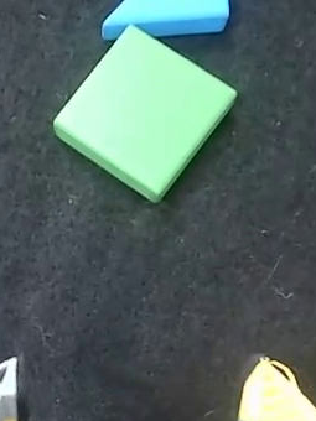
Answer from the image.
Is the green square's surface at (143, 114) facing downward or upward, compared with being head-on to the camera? Up.
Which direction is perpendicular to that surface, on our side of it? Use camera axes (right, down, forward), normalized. (0.08, -0.28, -0.96)
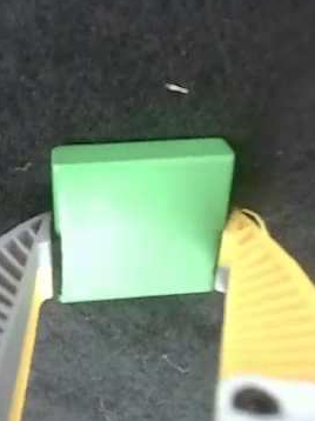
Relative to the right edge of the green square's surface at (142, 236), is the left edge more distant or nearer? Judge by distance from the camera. Nearer.
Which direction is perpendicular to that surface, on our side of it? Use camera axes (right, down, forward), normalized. (0.17, 0.56, -0.81)
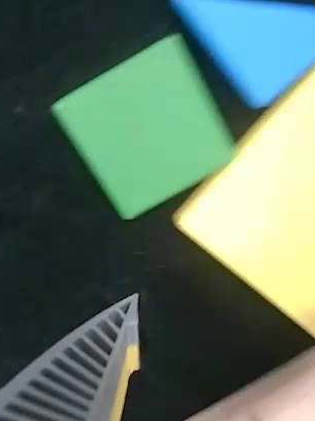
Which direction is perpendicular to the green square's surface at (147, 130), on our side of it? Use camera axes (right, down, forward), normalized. (0.09, 0.30, -0.95)
